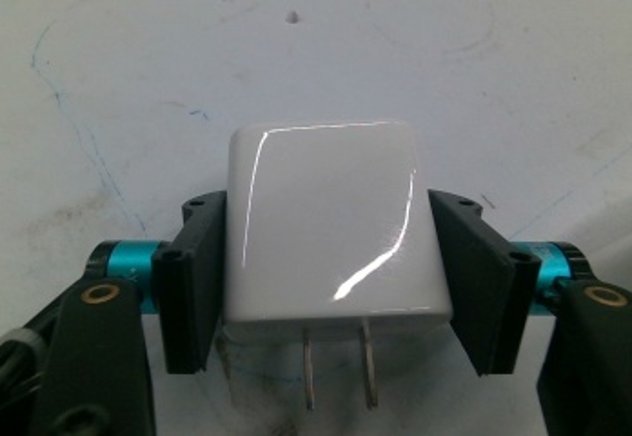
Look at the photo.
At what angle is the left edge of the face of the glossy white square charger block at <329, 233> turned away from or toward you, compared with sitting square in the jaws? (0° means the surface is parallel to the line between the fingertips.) 0°
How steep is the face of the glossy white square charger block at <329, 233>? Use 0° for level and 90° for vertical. 5°
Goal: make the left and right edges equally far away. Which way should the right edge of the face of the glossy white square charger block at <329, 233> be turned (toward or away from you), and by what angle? turn it 6° toward me
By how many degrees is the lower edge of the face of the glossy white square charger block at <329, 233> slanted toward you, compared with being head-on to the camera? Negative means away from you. 20
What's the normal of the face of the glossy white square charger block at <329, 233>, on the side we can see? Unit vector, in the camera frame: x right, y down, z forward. [0.06, -0.37, -0.93]
